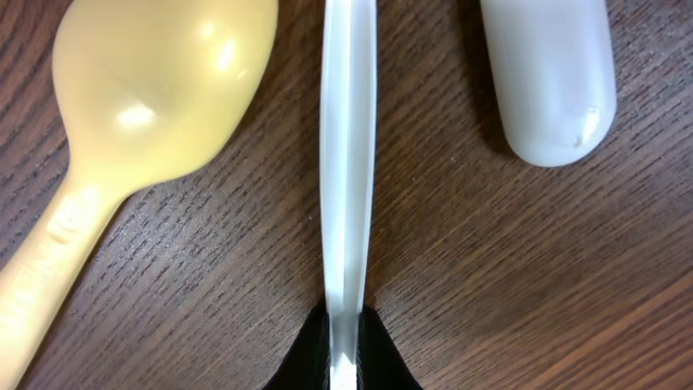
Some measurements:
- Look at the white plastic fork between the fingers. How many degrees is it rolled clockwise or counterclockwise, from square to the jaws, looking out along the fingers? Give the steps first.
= Ends: upper (348,0); lower (342,389)
Axis, lower to upper (right, down, forward): (0.02, -0.94, -0.34)
Fingers: (0.00, -0.42, 0.91)
Result: 0°
